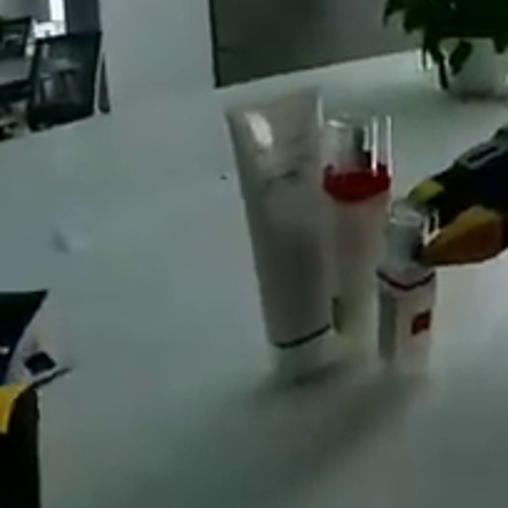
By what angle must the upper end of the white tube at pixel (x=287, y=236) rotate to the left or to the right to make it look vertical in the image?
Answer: Turn it 6° to the right
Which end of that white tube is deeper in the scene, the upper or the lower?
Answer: The lower end
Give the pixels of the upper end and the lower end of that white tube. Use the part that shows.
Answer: (x=273, y=94) and (x=304, y=377)
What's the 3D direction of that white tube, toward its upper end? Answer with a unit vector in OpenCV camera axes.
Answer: (-0.12, -0.89, -0.45)
